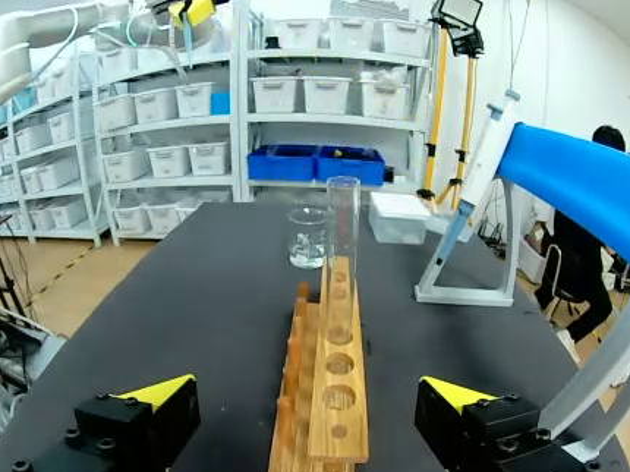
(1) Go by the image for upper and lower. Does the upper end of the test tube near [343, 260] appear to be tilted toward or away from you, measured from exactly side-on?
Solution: toward me
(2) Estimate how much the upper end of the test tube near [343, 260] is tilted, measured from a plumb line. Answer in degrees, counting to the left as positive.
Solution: 2
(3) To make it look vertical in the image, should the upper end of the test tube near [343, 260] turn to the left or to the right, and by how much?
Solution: turn it 2° to the left
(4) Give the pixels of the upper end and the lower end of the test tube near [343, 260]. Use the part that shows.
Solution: [345, 176] and [339, 343]
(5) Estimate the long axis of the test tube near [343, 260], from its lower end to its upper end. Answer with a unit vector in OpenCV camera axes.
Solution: x=-0.01, y=-0.93, z=-0.36
